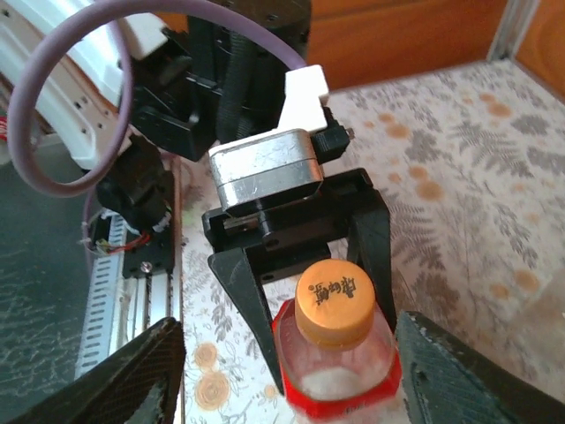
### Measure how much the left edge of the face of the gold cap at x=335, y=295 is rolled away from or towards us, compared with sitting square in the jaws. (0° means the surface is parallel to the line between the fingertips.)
6 deg away from us.

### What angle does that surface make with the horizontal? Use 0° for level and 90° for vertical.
6 deg.

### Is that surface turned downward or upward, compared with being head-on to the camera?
Upward.

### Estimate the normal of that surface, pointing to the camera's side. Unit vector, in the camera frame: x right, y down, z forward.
(-0.13, -0.53, -0.84)

